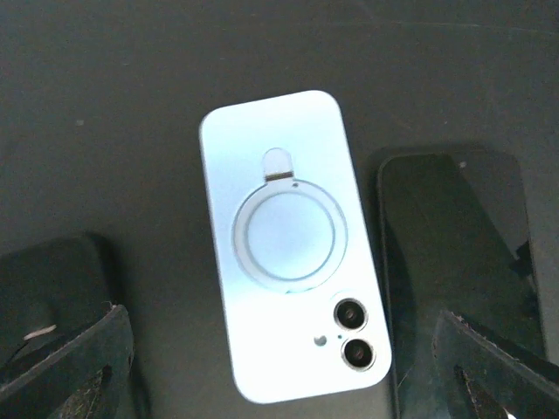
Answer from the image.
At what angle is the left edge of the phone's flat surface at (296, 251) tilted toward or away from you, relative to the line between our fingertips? 2 deg away from me
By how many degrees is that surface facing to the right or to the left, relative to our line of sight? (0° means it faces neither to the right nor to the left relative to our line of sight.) 0 deg
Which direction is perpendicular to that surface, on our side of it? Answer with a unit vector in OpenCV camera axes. (-0.06, -0.16, -0.99)
